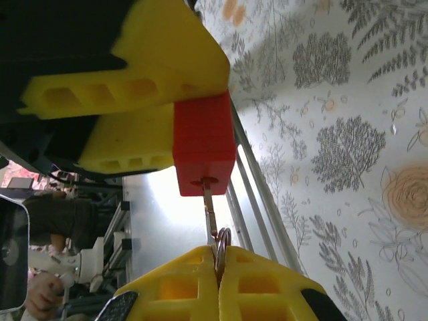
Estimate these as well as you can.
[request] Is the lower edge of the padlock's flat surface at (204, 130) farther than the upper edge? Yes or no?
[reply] No
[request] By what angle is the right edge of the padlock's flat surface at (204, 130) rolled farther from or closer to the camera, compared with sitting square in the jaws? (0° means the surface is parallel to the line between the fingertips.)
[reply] Farther from the camera by 2°
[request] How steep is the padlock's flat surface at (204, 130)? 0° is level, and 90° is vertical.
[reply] 61°
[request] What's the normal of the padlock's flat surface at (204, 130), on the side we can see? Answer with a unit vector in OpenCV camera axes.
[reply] x=0.02, y=-0.45, z=-0.90
